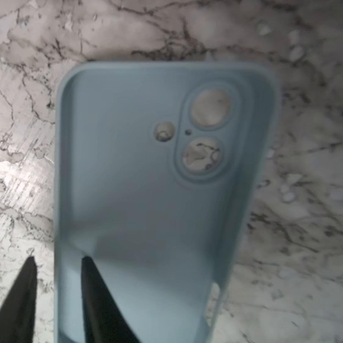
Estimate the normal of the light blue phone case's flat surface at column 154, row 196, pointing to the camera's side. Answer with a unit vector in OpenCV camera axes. [0.34, 0.33, -0.88]
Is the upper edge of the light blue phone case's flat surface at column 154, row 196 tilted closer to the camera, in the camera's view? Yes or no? Yes
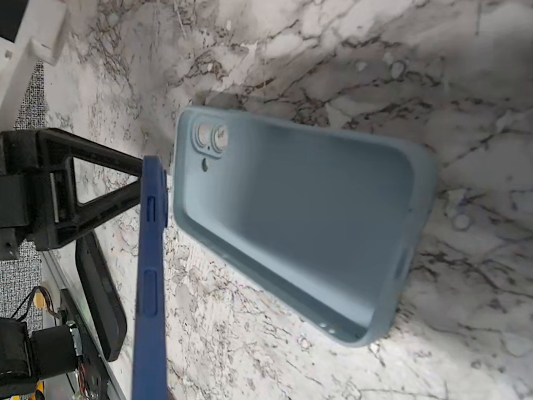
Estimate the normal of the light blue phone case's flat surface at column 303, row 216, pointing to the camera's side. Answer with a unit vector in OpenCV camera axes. [-0.73, 0.05, -0.68]
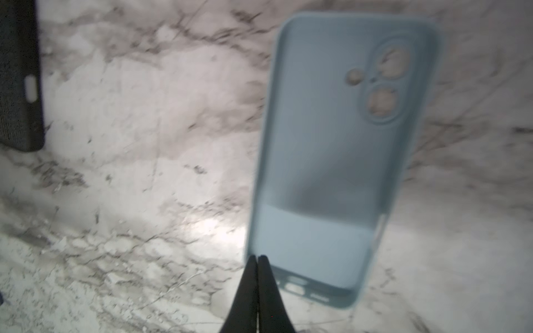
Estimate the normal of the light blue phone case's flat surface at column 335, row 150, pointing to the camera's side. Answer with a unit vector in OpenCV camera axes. [-0.20, 0.22, -0.95]
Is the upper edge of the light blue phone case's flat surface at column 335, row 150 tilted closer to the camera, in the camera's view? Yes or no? Yes
